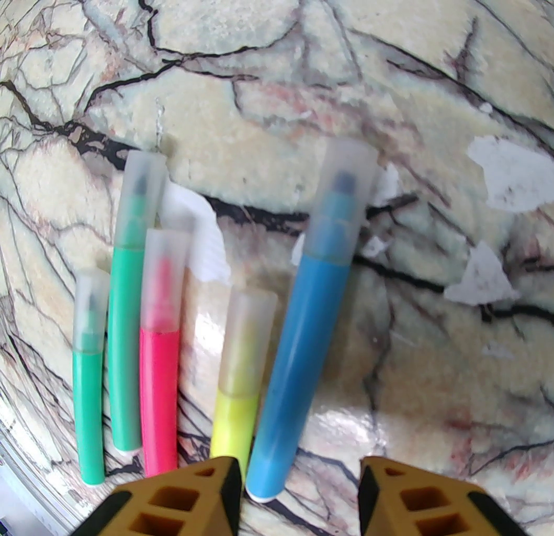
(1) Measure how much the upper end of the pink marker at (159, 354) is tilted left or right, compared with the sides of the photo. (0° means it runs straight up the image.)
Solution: 1 degree right
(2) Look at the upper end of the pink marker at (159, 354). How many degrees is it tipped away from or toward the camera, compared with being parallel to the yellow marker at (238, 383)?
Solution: 2 degrees toward
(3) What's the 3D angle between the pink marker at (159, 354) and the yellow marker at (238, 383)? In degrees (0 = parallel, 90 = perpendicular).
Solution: 4 degrees
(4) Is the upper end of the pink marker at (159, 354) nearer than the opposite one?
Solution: Yes
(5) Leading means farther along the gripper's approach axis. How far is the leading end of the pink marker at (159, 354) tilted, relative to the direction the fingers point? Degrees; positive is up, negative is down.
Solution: 70
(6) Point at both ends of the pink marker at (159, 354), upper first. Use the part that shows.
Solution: (168, 229) and (163, 477)
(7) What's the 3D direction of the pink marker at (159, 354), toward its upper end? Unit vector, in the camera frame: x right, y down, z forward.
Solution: [0.14, -0.98, -0.12]
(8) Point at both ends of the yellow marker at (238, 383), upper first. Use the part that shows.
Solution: (255, 288) and (225, 476)
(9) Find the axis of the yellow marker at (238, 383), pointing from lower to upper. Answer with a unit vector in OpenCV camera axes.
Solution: [0.19, -0.98, -0.06]
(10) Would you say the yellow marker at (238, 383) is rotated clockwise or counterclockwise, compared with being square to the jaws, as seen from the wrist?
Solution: Clockwise
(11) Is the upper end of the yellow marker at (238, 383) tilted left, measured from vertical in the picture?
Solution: No
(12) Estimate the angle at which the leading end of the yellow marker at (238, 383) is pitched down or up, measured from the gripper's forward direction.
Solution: 66 degrees up
